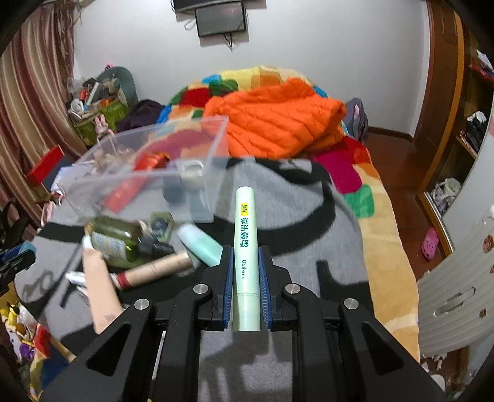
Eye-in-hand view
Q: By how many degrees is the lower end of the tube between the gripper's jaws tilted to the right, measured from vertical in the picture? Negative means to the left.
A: 1
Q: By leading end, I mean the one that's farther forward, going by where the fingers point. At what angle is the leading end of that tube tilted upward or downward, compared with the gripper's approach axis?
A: 37° upward
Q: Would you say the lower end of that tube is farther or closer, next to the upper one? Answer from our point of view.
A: closer
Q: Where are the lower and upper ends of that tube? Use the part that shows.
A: (247, 331) and (245, 186)
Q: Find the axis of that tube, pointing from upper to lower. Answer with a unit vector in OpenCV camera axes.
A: [0.02, 0.78, -0.63]
